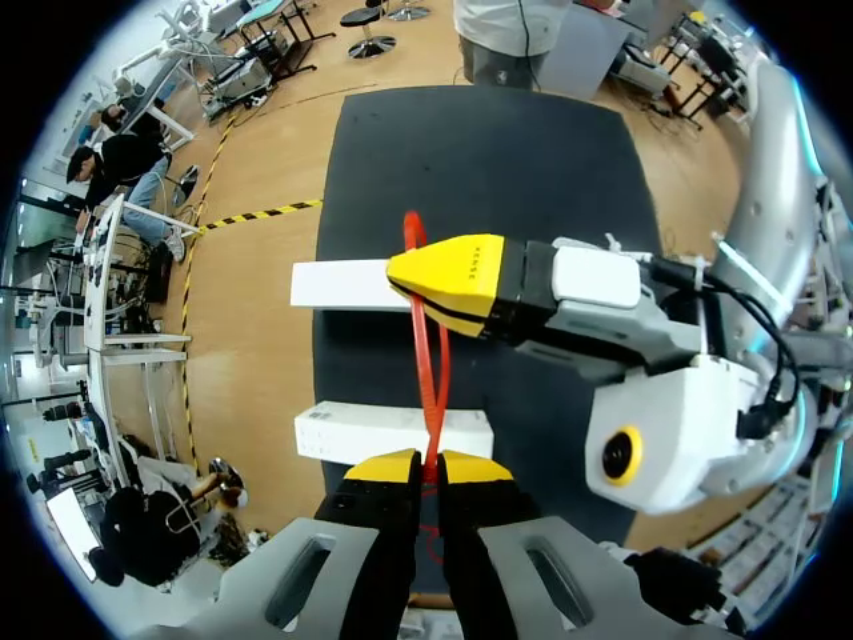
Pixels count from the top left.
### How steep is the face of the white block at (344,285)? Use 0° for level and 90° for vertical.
1°

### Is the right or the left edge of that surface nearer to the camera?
Right

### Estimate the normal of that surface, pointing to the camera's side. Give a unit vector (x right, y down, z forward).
[-0.08, -0.04, -1.00]

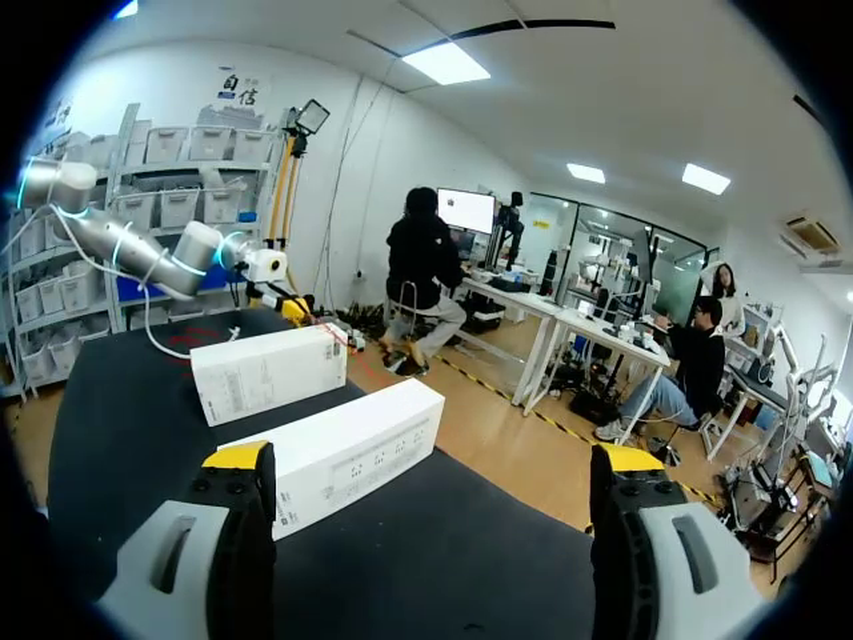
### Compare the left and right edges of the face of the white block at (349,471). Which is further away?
Right

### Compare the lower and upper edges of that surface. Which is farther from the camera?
Lower

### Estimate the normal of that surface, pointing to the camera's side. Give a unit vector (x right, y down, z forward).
[0.73, 0.34, -0.59]

